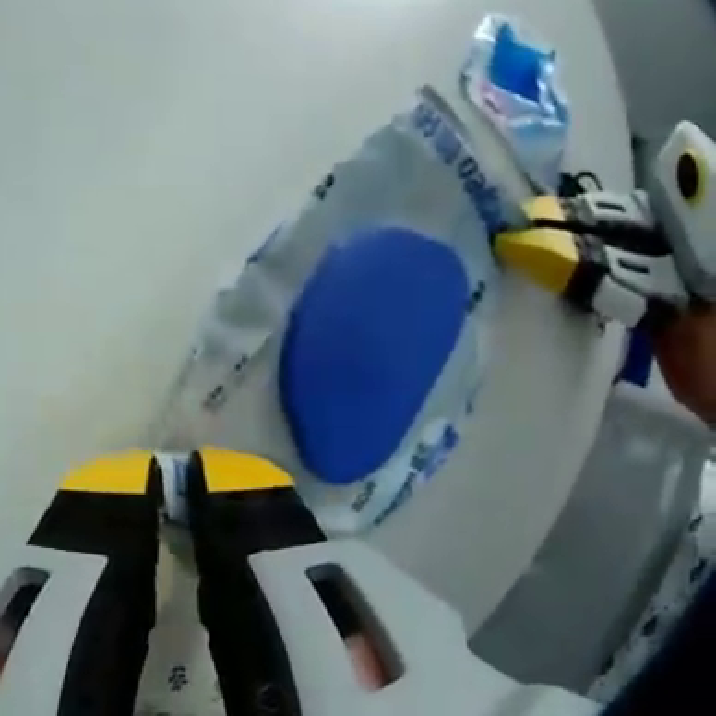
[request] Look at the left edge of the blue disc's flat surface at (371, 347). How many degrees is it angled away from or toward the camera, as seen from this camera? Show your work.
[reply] Normal (right, down, forward): [0.59, 0.11, -0.80]
Result: toward by 38 deg
